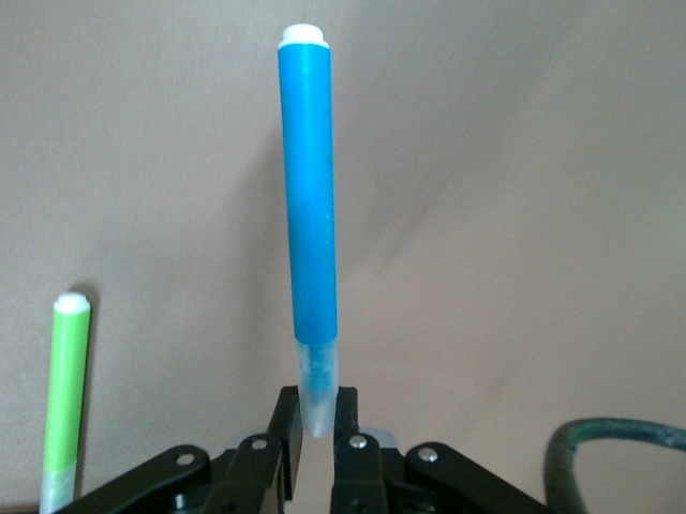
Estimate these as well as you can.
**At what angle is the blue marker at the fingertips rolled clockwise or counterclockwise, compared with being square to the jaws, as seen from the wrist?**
1 degree counterclockwise

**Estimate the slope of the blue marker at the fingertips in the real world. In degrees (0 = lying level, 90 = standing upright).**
1 degree

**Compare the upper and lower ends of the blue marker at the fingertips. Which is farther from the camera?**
Lower

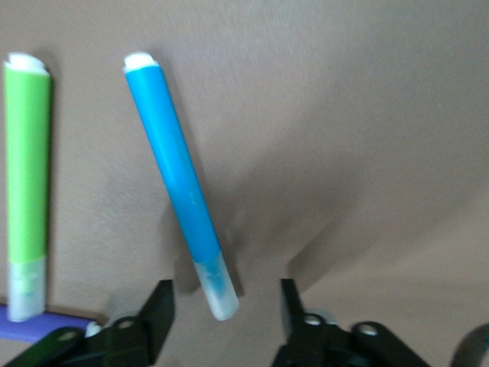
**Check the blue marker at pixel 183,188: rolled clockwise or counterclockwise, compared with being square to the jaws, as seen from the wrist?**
Counterclockwise

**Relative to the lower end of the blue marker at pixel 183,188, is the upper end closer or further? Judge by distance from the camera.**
Closer

